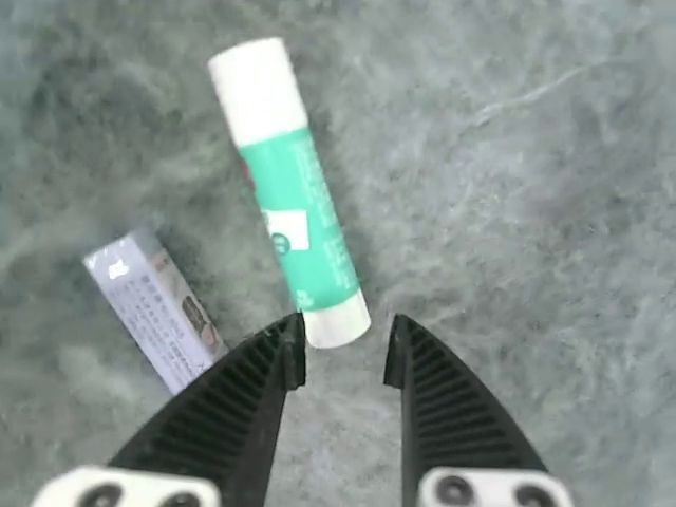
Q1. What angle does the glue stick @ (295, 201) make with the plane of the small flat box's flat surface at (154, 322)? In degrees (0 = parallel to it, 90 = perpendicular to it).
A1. 4°

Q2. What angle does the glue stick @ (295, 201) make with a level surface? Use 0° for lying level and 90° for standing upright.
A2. 3°

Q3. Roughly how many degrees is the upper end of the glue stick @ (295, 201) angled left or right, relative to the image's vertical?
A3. left by 19°

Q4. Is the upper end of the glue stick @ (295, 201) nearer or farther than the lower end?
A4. nearer

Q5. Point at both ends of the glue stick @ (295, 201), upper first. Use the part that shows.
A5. (241, 44) and (345, 345)

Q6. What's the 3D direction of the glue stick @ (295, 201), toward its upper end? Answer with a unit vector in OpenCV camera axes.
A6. x=-0.30, y=-0.91, z=-0.30

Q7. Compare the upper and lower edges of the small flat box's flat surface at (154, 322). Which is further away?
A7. the lower edge

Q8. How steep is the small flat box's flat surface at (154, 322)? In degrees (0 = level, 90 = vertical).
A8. 2°

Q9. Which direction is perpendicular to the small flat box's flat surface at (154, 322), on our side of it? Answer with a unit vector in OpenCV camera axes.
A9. x=0.04, y=0.23, z=-0.97

